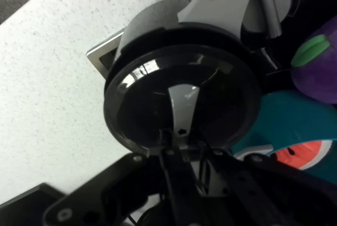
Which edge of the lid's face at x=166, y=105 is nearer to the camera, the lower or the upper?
The upper edge
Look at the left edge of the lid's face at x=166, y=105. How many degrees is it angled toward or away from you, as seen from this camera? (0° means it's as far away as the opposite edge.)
6 degrees toward me
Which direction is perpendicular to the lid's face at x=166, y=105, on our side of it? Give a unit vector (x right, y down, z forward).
(0.08, 0.64, -0.76)
